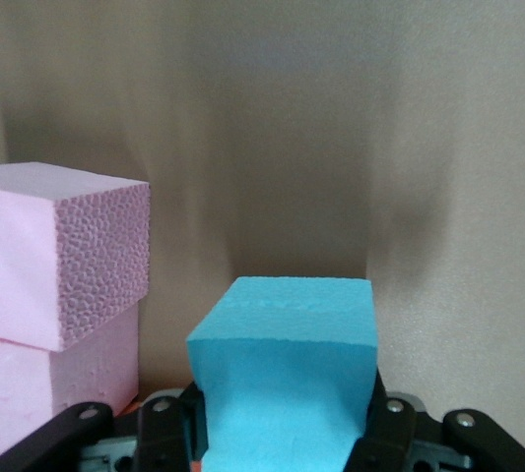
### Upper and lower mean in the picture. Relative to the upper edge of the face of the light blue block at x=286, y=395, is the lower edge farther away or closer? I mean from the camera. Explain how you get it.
Normal (right, down, forward): (-0.21, 0.24, -0.95)
Result: Farther away

